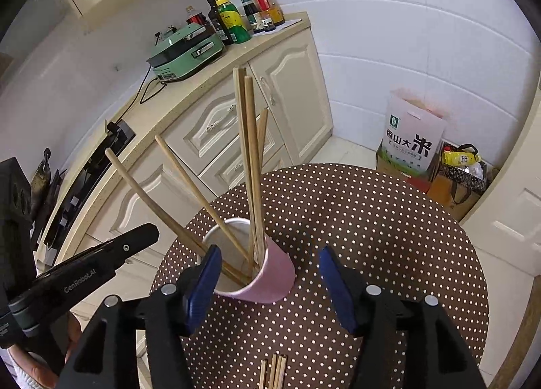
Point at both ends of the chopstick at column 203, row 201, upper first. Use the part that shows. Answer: column 157, row 134 and column 255, row 265
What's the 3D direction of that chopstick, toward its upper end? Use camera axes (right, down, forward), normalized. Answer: [-0.53, -0.79, -0.29]
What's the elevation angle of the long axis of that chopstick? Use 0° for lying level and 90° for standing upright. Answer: 55 deg
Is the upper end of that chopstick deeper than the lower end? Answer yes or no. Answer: No
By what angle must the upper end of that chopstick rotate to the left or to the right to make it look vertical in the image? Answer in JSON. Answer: {"turn": "right", "degrees": 37}
